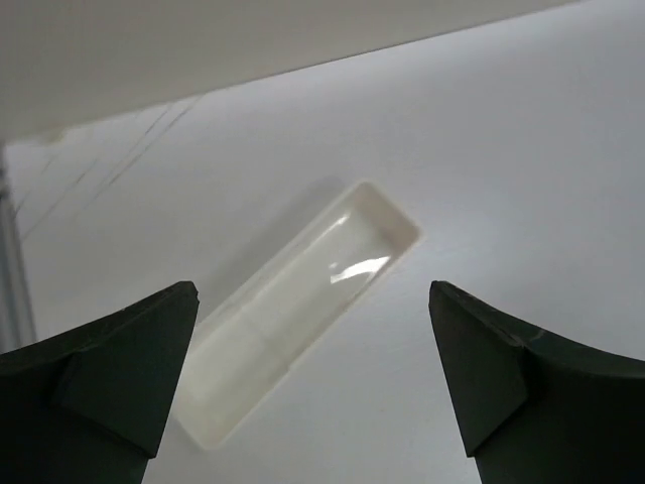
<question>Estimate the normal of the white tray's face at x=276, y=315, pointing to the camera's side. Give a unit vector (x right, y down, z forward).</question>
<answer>[0.07, -0.26, -0.96]</answer>
